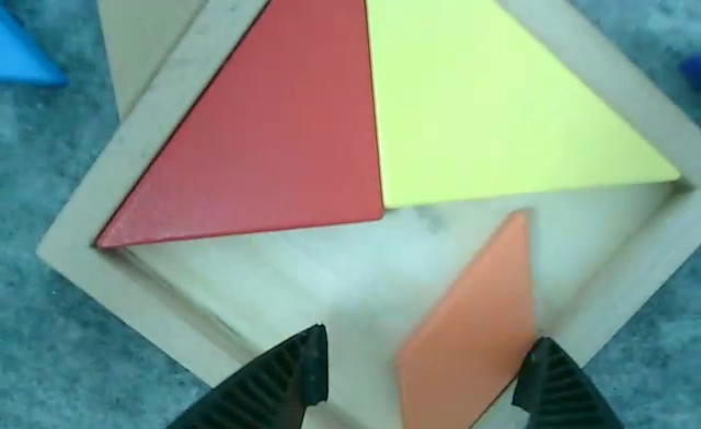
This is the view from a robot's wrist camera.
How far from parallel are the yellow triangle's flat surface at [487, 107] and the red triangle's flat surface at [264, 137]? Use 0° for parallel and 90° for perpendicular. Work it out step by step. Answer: Normal (right, down, forward): [-0.01, 0.08, -1.00]
Other normal: [-0.04, 0.05, -1.00]
Result: 2°
